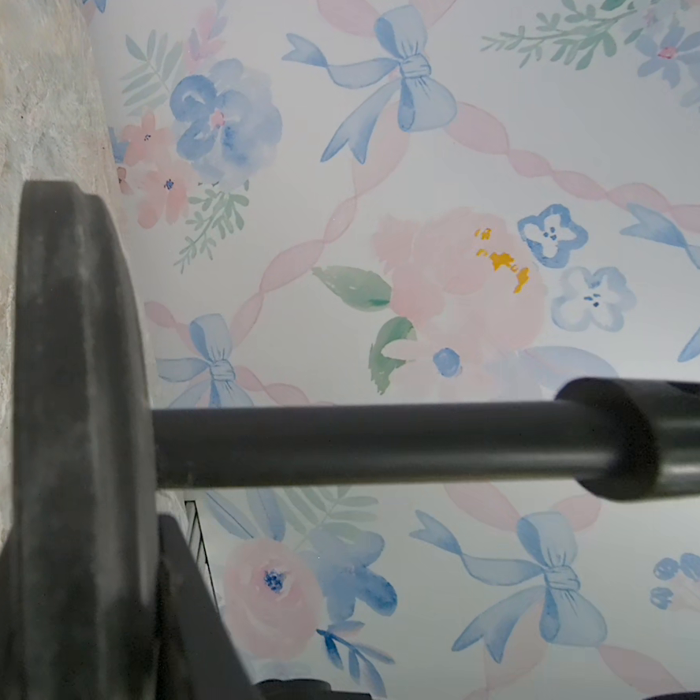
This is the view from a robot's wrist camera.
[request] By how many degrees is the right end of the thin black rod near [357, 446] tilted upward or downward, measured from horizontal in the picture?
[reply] 2 degrees up
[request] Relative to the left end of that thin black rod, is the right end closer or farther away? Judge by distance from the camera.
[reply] farther away
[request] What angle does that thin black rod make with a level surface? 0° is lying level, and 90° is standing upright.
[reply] 67 degrees
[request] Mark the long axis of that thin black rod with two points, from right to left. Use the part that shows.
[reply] [630, 435] and [154, 454]
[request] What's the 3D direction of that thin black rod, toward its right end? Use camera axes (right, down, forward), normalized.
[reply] (0.88, -0.06, 0.48)
